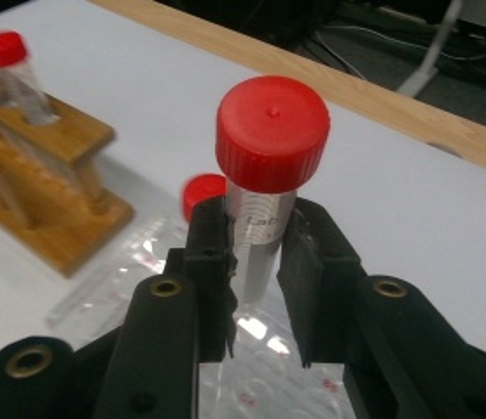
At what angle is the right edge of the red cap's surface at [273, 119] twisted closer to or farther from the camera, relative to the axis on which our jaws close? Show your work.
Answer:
Normal (right, down, forward): x=0.04, y=-0.43, z=-0.90
Line between the fingertips: x=1.00, y=0.01, z=0.07
Result: 1 deg closer
